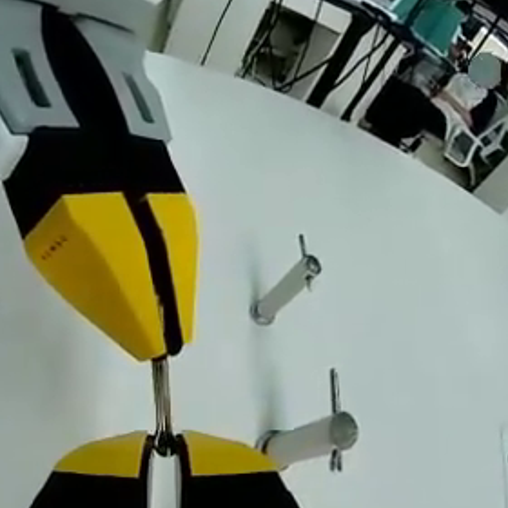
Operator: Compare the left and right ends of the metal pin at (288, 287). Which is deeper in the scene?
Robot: left
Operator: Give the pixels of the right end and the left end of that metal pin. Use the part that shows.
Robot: (321, 255) and (254, 320)
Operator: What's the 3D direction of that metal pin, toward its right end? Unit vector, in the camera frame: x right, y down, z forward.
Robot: [0.47, -0.57, -0.67]
